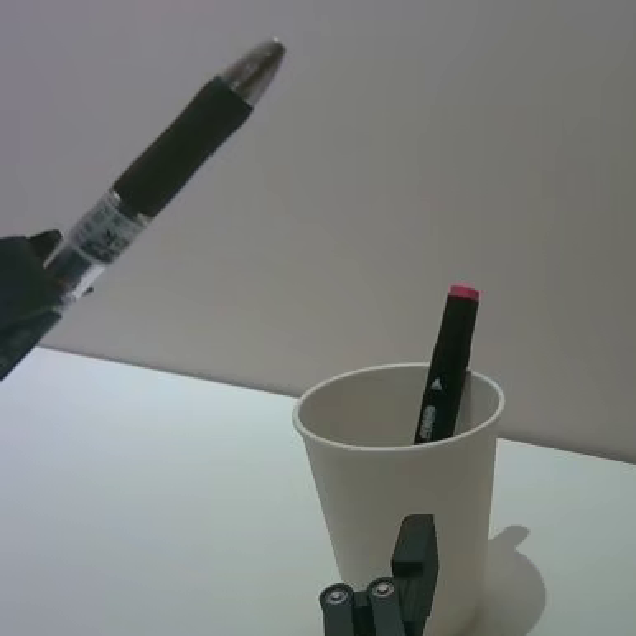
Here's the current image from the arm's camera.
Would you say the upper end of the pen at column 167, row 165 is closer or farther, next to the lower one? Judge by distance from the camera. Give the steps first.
Ends: upper column 280, row 43; lower column 48, row 293
Axis, lower to upper (right, down, forward): [0.67, -0.70, -0.25]
Result: Closer
